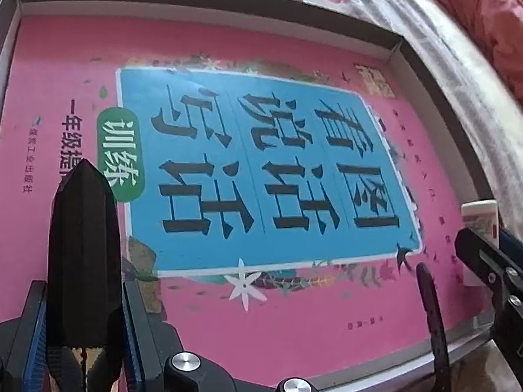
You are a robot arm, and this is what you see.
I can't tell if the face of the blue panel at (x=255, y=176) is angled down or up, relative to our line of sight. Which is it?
up
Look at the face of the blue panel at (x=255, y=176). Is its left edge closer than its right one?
yes
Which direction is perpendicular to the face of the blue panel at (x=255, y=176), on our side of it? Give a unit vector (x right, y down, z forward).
(0.41, -0.48, -0.78)
